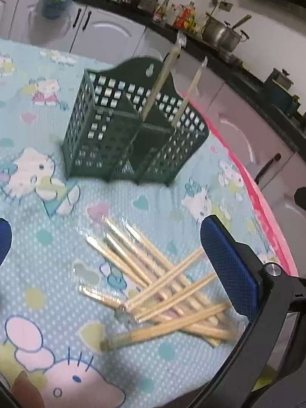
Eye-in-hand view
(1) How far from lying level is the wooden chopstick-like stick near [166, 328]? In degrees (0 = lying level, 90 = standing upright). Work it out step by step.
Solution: Ends: left [100, 344]; right [229, 302]
Axis, right to left (right, down, forward): [-0.75, -0.11, -0.66]
Up: [0.50, -0.58, -0.64]
Result: 7°
